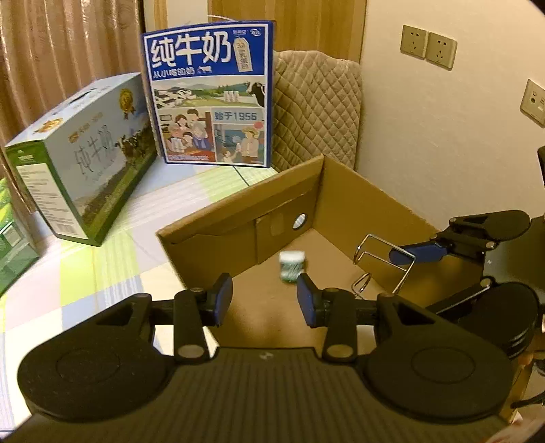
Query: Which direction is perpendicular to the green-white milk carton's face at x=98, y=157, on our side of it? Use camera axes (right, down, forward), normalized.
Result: [1.00, 0.07, -0.03]
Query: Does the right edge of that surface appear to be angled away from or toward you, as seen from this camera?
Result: Away from me.
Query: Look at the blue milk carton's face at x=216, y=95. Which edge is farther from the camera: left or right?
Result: The left edge.
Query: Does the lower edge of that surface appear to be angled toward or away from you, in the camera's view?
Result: Away from me.
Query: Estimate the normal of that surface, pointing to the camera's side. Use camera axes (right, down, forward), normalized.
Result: [-0.09, 0.72, -0.69]
